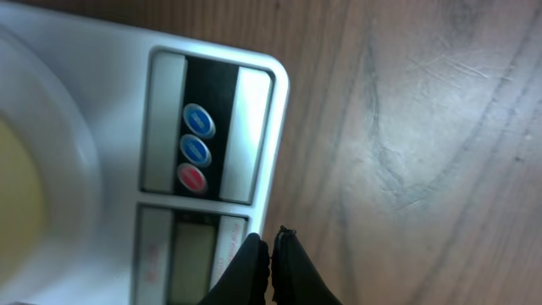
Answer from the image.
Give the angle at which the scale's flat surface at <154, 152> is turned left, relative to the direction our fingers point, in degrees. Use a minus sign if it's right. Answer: -5
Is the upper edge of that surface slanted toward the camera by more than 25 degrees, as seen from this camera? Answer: No.
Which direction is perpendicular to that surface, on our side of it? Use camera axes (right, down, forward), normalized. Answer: [0.08, 0.23, -0.97]
